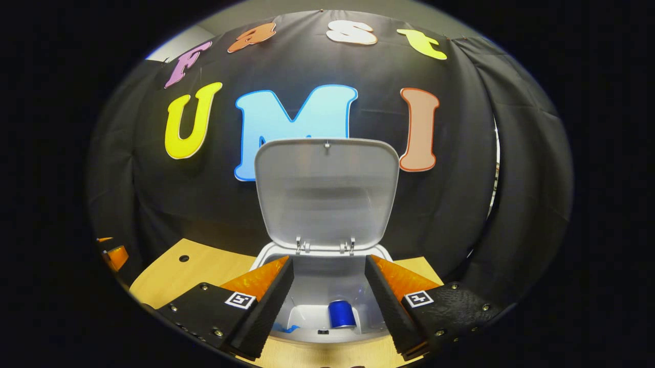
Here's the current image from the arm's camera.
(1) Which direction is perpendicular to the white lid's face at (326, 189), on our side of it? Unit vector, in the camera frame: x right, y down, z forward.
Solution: [0.00, 0.37, -0.93]
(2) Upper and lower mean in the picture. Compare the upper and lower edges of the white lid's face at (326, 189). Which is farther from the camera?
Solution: lower
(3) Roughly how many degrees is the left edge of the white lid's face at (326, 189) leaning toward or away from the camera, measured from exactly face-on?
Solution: 1° away
